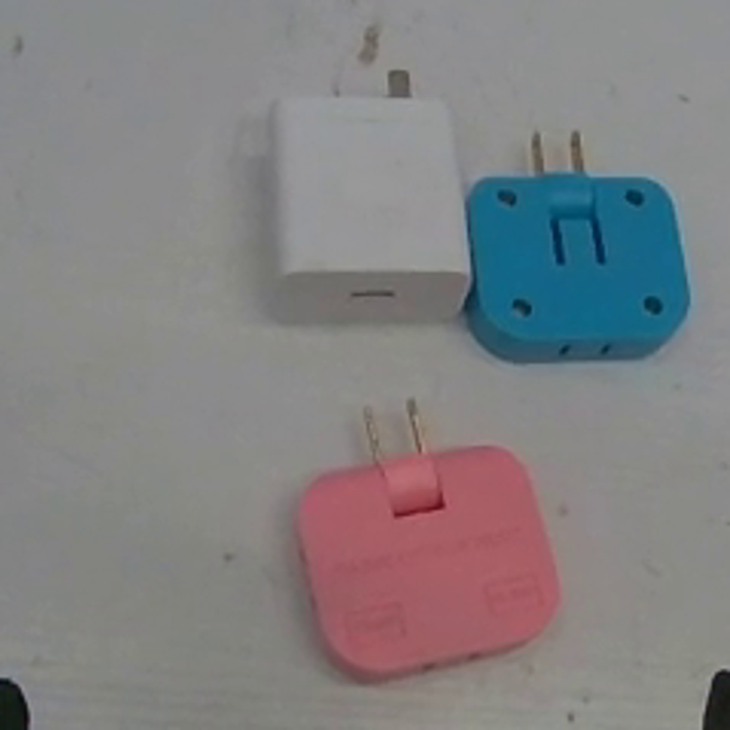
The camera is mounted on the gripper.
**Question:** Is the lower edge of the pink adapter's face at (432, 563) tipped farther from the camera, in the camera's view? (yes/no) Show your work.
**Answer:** Normal (right, down, forward): (0.11, -0.41, -0.91)
Result: no

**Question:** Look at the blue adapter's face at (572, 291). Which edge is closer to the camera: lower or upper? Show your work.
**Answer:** Normal (right, down, forward): (0.12, -0.41, -0.91)
Result: lower

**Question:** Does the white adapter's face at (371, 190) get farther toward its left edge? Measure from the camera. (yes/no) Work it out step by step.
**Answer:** Normal (right, down, forward): (0.12, -0.40, -0.91)
Result: no

